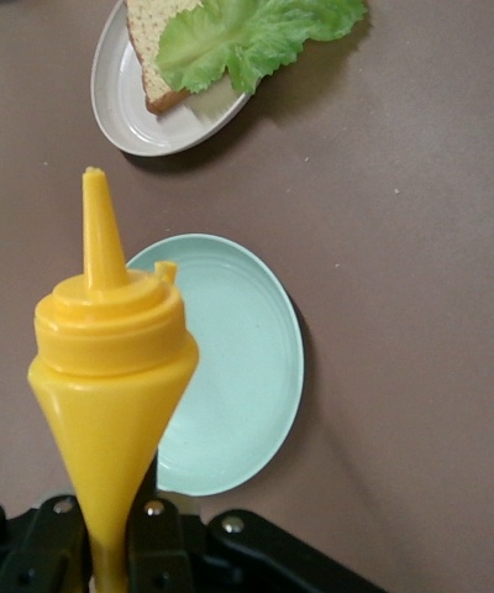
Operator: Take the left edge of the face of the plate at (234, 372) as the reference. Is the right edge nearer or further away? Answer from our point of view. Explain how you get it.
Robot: Normal (right, down, forward): x=-0.47, y=-0.15, z=-0.87
Result: nearer
